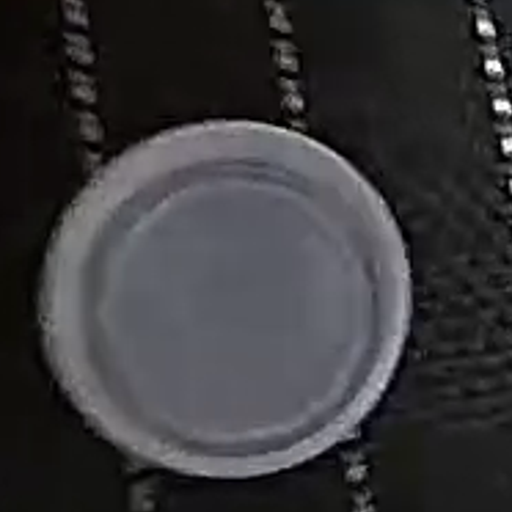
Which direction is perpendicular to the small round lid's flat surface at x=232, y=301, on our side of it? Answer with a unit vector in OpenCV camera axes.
(-0.16, 0.08, -0.98)

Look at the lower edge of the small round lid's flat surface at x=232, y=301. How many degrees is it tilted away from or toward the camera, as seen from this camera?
6 degrees away from the camera

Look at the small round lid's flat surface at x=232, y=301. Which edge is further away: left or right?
The left edge

